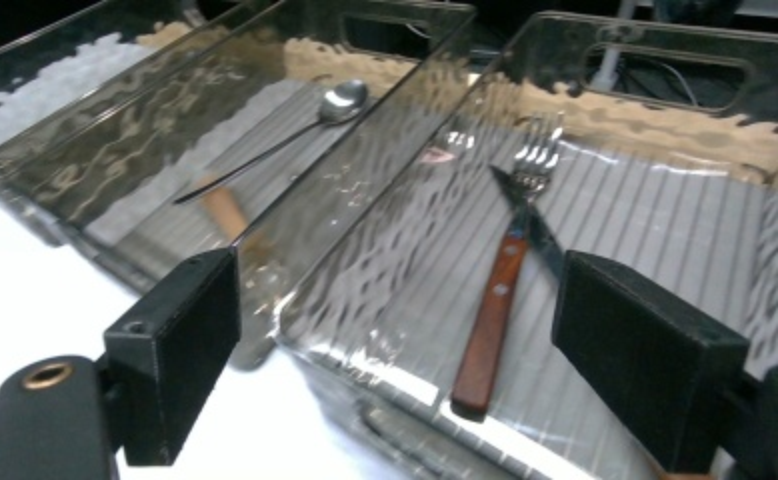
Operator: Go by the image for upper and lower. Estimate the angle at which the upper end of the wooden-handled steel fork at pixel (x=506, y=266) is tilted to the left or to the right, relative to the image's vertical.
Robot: 15 degrees right
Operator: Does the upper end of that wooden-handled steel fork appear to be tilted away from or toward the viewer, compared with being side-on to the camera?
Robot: Away
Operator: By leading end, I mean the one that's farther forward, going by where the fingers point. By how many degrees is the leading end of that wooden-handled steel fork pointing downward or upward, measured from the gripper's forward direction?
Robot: 31 degrees up
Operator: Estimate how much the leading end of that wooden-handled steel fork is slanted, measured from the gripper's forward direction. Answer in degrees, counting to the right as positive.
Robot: 28
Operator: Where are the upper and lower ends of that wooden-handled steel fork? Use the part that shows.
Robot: (x=547, y=112) and (x=465, y=415)
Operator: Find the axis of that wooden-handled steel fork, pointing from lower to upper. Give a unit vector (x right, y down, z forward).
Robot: [0.36, -0.68, 0.64]
